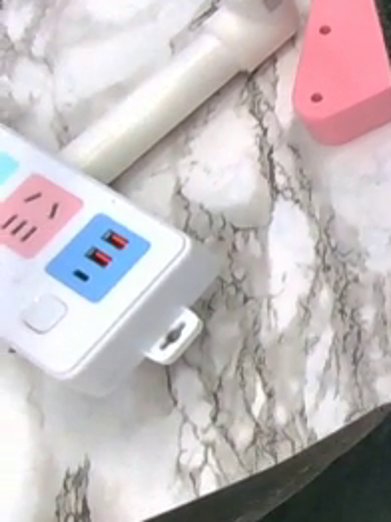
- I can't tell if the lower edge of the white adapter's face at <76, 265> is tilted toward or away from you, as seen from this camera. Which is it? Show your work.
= Normal (right, down, forward): (-0.46, -0.46, -0.76)
Result: Toward me.
